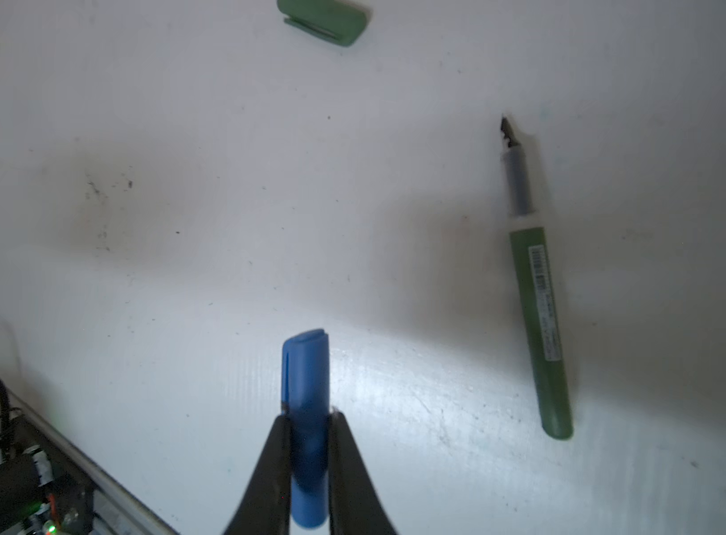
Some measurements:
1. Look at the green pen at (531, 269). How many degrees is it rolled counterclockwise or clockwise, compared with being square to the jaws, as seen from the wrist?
Counterclockwise by 8°
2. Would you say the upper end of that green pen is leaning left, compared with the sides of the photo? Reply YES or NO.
YES
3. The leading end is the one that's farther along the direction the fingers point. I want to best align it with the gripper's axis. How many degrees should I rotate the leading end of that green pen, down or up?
Turn it down by 59°
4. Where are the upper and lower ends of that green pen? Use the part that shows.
(507, 115) and (558, 439)
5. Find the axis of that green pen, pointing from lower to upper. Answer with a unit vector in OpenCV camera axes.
x=-0.13, y=-0.99, z=0.02
